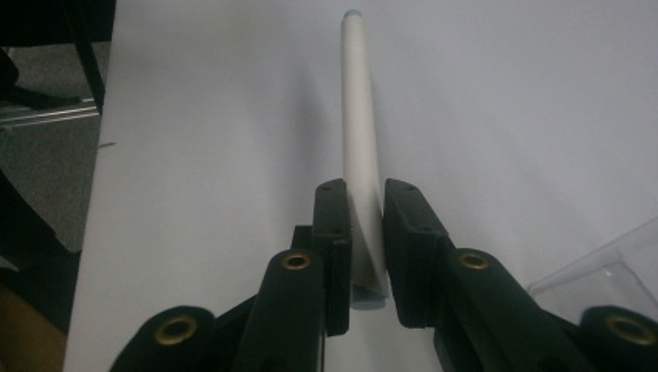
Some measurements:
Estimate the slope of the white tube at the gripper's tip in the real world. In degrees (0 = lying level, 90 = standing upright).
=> 1°
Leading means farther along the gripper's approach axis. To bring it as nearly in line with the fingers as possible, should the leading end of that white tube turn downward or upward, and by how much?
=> turn it downward by 41°
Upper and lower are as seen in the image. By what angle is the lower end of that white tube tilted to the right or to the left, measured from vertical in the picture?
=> to the right by 4°
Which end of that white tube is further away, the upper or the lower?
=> the upper end
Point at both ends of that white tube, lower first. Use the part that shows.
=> (x=372, y=308) and (x=351, y=10)
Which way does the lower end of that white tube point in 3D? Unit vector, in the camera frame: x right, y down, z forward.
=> (0.01, 0.85, -0.52)
